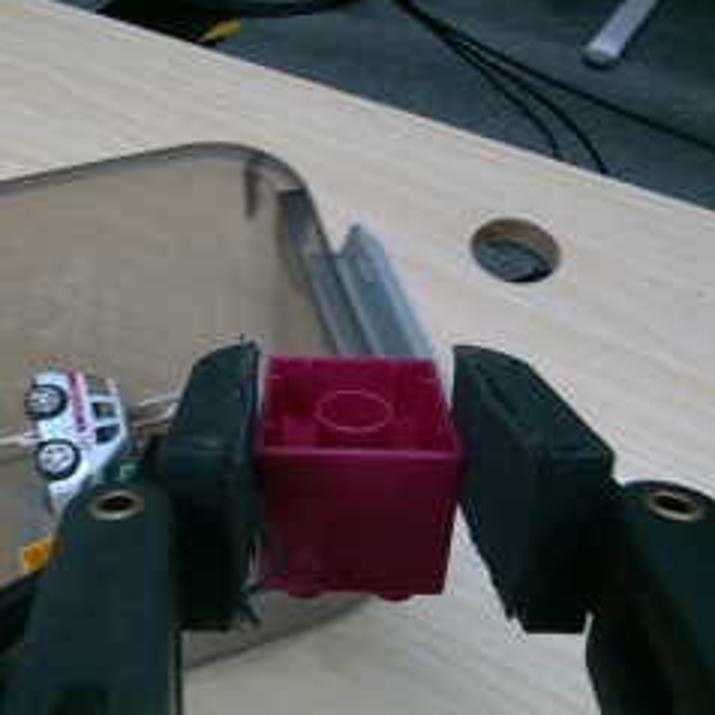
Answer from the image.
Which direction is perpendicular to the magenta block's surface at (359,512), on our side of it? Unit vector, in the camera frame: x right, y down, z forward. (0.07, 0.39, -0.92)
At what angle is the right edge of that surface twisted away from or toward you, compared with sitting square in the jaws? Toward me by 1°.
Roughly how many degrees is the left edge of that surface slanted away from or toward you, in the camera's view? Toward me by 4°.
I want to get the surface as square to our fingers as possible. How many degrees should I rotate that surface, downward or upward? Turn it upward by 5°.
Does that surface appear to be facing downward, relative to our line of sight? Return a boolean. True
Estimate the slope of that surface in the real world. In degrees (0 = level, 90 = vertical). 57°.
